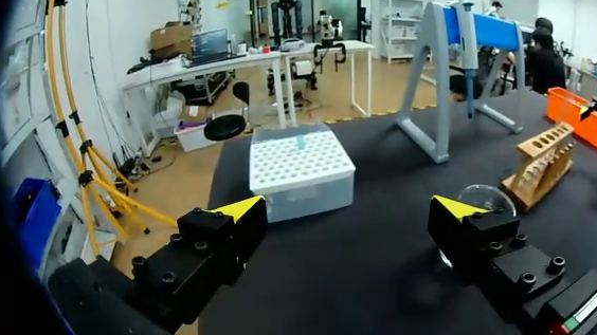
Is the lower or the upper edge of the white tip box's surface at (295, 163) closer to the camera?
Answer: The lower edge
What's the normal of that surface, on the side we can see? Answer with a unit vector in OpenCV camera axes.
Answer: x=-0.10, y=-0.78, z=-0.61
